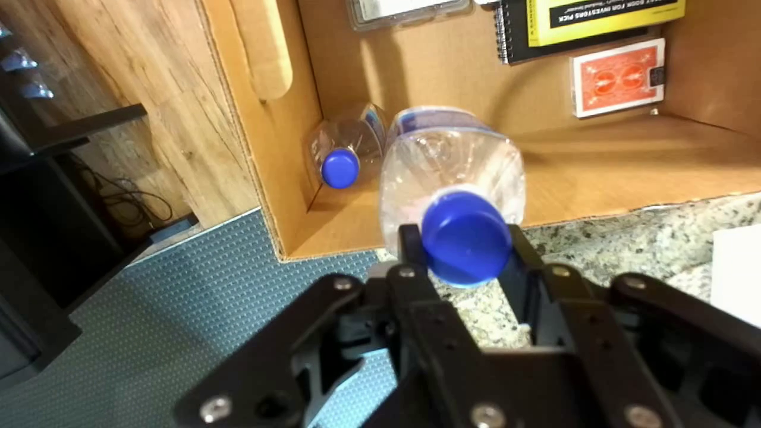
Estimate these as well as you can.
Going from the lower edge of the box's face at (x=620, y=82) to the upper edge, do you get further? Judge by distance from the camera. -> no
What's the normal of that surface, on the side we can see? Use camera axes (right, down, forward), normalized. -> x=-0.07, y=0.43, z=-0.90
